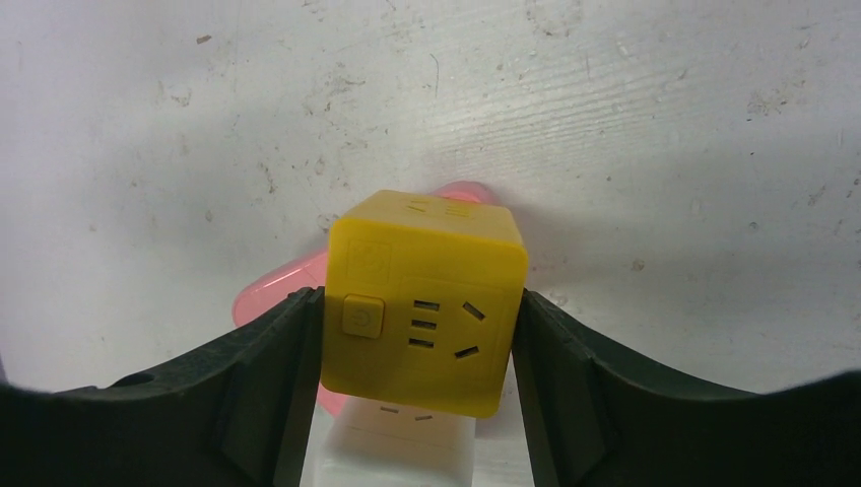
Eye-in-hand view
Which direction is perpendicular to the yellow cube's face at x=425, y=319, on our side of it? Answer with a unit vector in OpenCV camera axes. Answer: x=-0.12, y=0.19, z=-0.97
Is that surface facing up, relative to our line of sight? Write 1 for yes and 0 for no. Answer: 0
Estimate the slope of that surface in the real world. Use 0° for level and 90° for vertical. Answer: 17 deg
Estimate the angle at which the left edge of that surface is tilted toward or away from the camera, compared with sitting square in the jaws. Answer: 7 deg away from the camera
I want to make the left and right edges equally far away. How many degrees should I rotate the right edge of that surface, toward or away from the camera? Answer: Turn it 8 deg away from the camera
